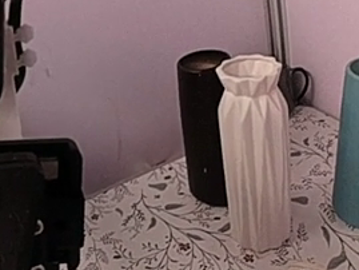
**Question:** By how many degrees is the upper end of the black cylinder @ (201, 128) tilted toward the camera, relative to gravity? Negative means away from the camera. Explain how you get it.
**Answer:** Ends: upper (192, 50); lower (207, 206)
Axis, lower to upper (right, down, forward): x=-0.11, y=-0.88, z=-0.46
Up: x=-0.15, y=-0.85, z=-0.50
Result: -3

